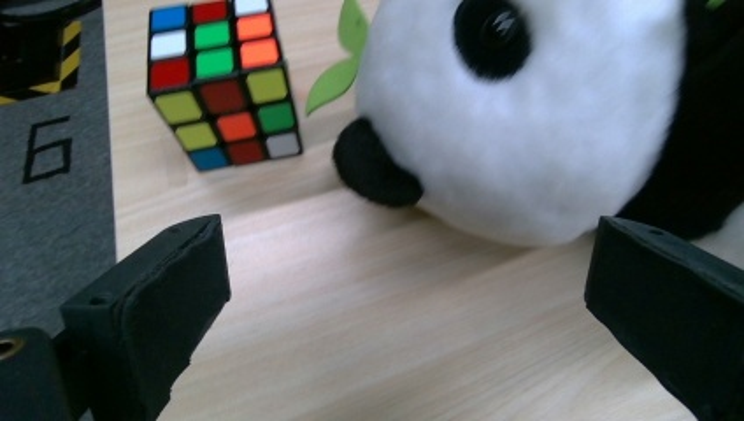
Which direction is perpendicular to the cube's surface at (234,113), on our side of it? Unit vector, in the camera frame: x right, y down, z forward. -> [0.24, 0.84, -0.48]
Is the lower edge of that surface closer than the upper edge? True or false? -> False.
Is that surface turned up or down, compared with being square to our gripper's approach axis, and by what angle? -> Down by 42°.
